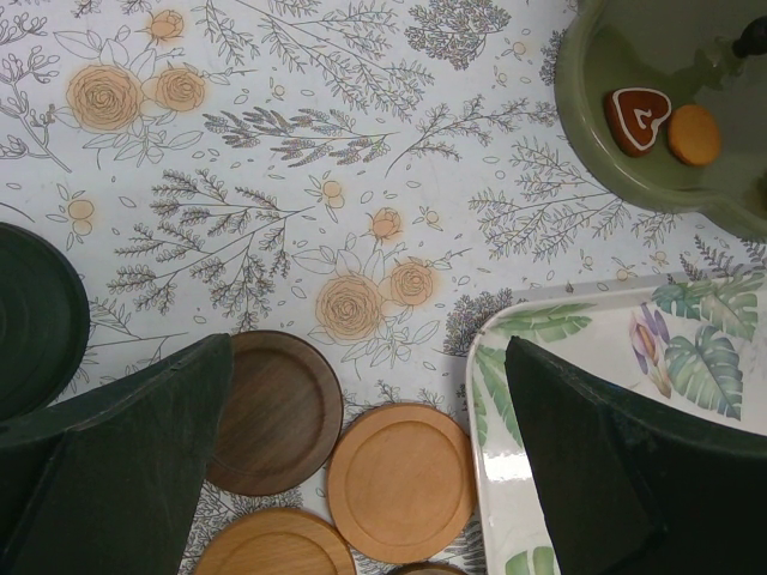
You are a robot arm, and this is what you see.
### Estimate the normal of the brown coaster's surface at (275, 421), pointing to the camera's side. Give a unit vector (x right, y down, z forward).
(0.18, -0.09, -0.98)

